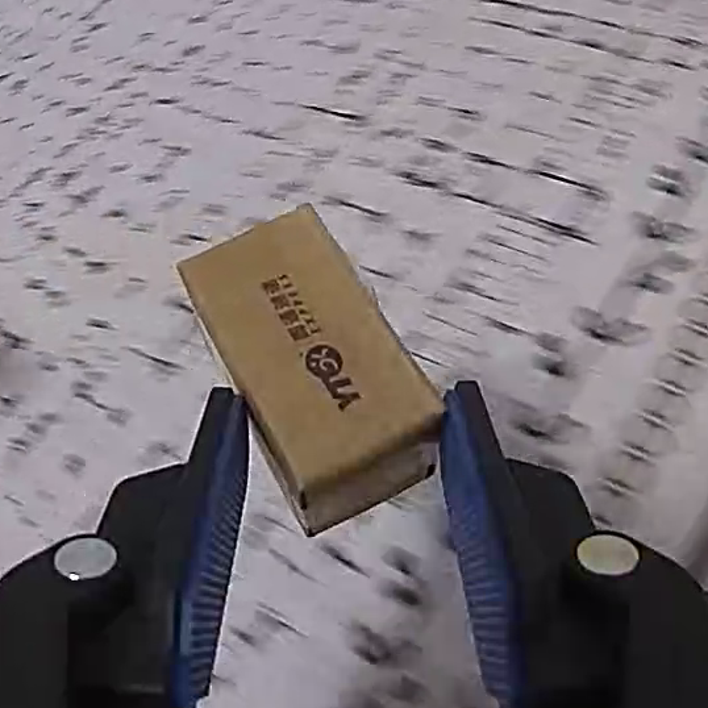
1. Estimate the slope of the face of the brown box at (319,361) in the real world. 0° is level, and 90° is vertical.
14 degrees
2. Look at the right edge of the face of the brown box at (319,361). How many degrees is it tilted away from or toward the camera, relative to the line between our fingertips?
toward by 3 degrees
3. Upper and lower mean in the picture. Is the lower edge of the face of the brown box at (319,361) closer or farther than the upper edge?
closer
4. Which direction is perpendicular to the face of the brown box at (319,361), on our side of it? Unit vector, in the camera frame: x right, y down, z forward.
x=-0.03, y=-0.44, z=-0.90
